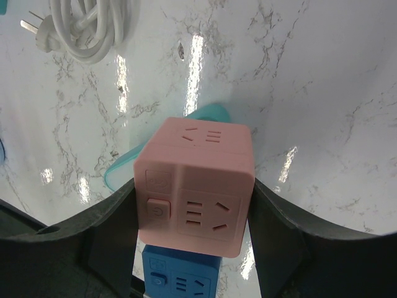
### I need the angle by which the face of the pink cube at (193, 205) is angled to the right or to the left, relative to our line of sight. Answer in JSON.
{"direction": "left", "degrees": 9}

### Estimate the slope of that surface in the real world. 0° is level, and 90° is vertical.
18°

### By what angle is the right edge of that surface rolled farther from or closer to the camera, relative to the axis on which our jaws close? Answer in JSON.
{"direction": "closer", "degrees": 7}

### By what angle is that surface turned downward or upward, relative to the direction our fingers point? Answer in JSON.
{"direction": "up", "degrees": 25}

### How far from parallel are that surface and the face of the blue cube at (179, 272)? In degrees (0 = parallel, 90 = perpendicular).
8°

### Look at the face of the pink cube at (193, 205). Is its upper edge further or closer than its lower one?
closer

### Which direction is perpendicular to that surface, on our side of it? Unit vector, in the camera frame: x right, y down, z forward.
(-0.11, 0.40, -0.91)

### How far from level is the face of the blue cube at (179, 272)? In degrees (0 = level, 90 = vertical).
10°

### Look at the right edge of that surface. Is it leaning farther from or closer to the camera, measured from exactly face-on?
closer

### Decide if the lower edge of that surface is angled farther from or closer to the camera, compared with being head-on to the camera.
farther

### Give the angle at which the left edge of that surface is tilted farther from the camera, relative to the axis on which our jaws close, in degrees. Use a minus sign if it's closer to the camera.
15

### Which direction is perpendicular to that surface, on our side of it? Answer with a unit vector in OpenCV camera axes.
(-0.25, 0.37, -0.89)

